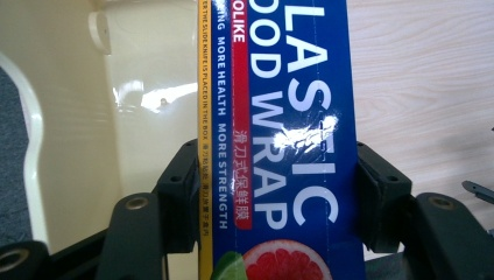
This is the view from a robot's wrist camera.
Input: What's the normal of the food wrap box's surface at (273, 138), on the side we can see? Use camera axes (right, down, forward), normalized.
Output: (0.06, -0.14, -0.99)
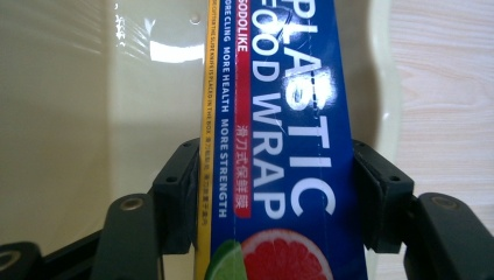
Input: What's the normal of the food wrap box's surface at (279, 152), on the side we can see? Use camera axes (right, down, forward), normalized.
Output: (0.08, -0.24, -0.97)
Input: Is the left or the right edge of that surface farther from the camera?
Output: right
